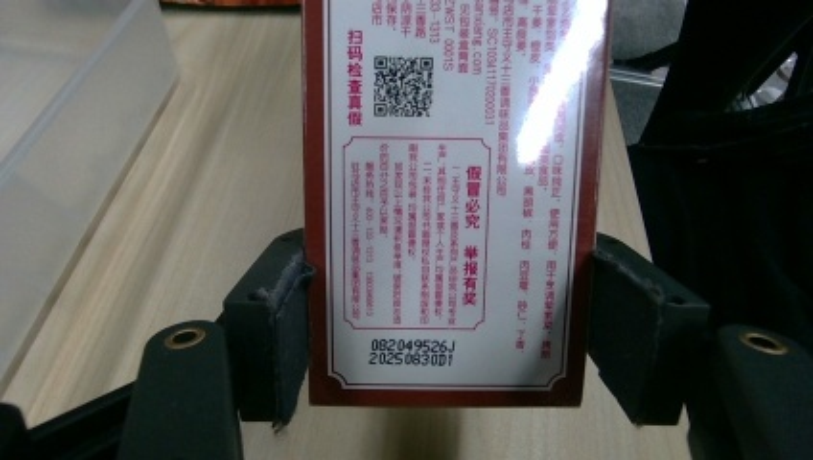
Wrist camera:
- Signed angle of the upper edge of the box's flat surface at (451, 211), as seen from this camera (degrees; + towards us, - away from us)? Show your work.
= Normal (right, down, forward): [0.00, 0.12, -0.99]
Result: 4
